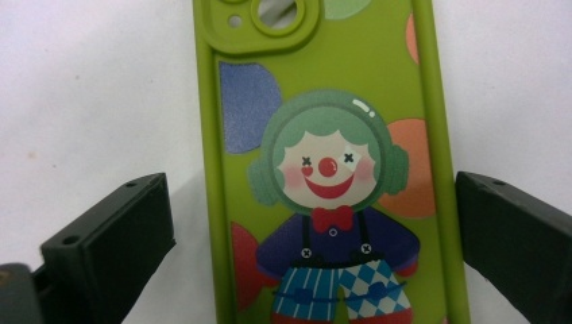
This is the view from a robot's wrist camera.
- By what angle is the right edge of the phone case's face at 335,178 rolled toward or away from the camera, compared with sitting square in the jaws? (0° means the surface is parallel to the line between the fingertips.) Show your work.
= Normal (right, down, forward): [-0.05, -0.05, -1.00]
Line between the fingertips: [1.00, 0.00, 0.00]
Result: toward the camera by 3°
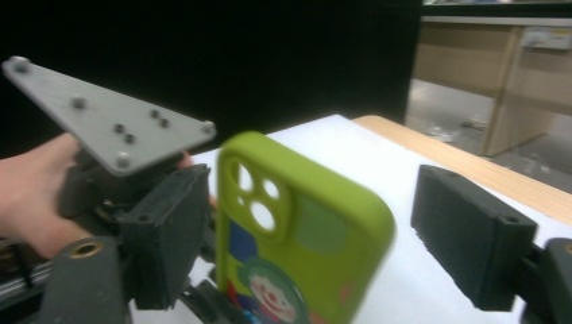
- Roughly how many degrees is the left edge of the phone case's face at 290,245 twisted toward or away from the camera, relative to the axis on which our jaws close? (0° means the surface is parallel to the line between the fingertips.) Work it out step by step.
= Normal (right, down, forward): [-0.56, 0.40, -0.72]
Line between the fingertips: [1.00, 0.01, 0.01]
Result: away from the camera by 34°
